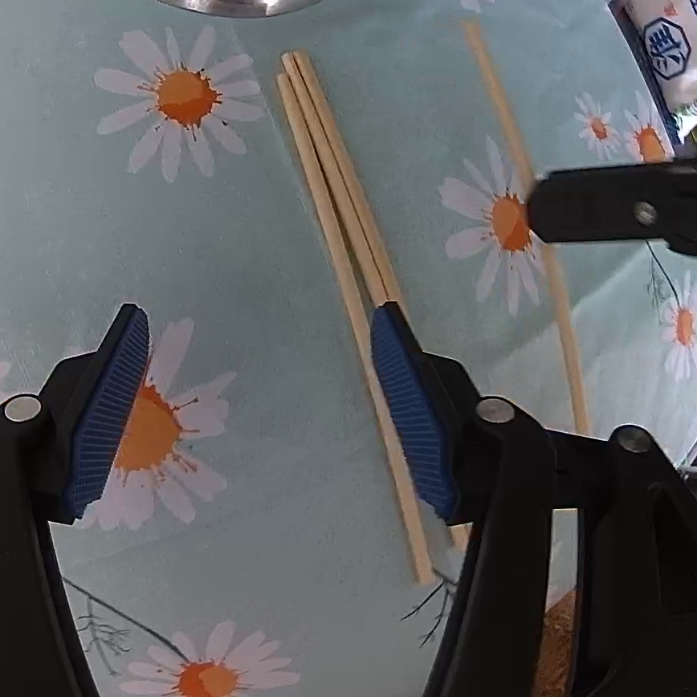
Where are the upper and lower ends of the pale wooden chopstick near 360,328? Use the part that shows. 281,72 and 427,582
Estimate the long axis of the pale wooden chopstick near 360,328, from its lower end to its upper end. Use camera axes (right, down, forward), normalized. (-0.28, -0.95, -0.17)
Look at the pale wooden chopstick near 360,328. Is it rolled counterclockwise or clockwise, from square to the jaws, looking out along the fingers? CCW.
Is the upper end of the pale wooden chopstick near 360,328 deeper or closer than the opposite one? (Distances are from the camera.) Closer.
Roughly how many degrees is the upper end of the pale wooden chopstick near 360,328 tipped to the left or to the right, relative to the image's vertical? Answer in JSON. {"direction": "left", "degrees": 16}
